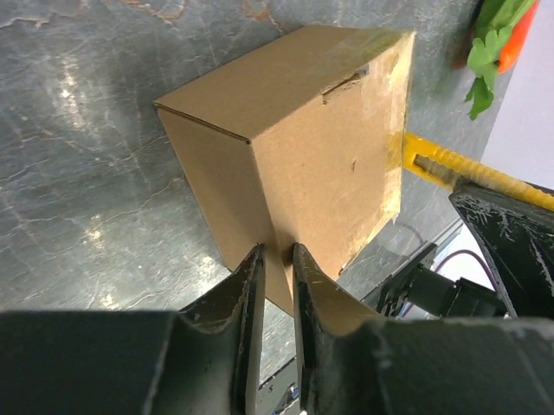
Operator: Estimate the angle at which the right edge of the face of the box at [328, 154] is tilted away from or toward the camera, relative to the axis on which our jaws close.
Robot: 45° away
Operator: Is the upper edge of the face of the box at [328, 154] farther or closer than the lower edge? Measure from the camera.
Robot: closer
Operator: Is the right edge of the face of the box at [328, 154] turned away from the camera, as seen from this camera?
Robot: yes
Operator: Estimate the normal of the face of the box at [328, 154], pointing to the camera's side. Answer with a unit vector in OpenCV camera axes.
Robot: [0.71, 0.37, -0.60]
